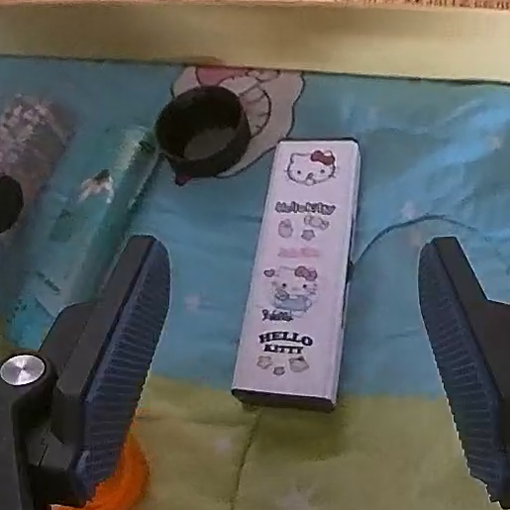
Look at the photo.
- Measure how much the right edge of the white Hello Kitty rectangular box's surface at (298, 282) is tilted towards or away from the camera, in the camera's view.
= Towards the camera by 12°
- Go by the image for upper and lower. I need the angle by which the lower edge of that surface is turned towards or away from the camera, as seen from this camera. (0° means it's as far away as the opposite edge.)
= Towards the camera by 23°
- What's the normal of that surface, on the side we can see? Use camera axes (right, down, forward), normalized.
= [-0.25, -0.43, -0.87]
